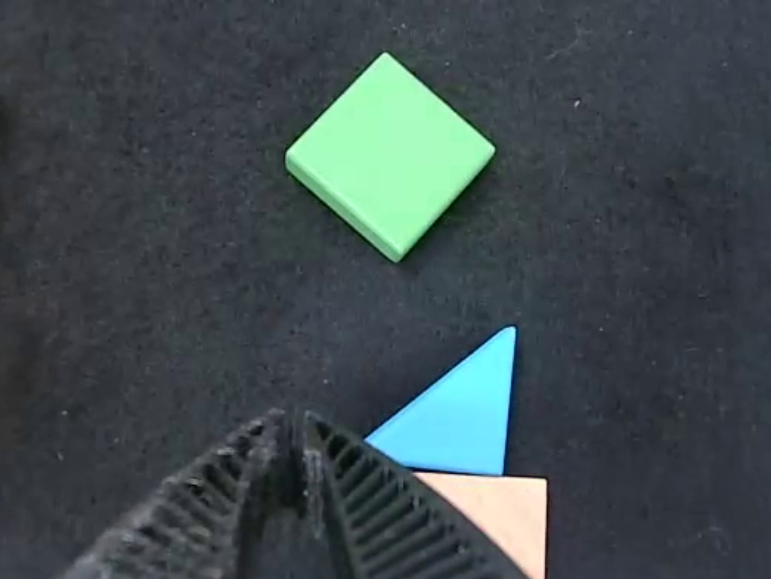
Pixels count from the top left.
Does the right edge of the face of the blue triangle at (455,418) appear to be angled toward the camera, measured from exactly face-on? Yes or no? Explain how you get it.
Normal (right, down, forward): x=0.13, y=-0.24, z=-0.96
Result: No
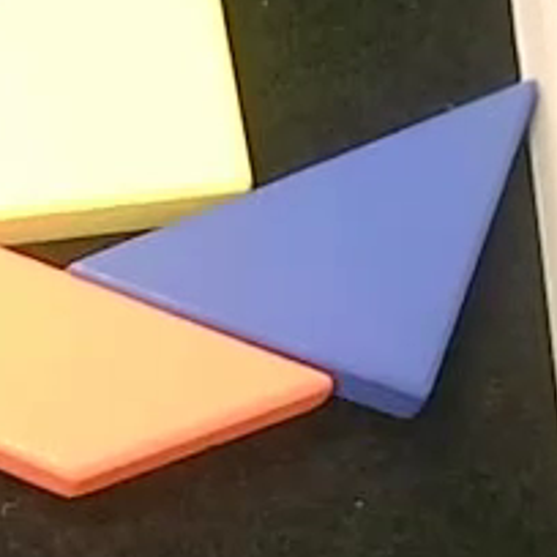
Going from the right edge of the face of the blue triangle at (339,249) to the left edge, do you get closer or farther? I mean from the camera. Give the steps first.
Normal (right, down, forward): x=0.16, y=-0.54, z=-0.83
Result: Closer
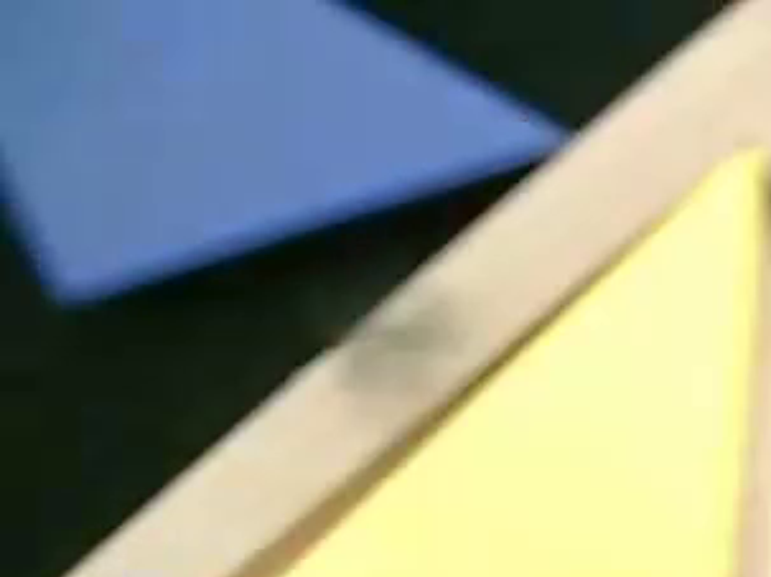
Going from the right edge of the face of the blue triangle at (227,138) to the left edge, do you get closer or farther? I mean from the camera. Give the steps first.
Normal (right, down, forward): x=-0.24, y=-0.01, z=-0.97
Result: Farther
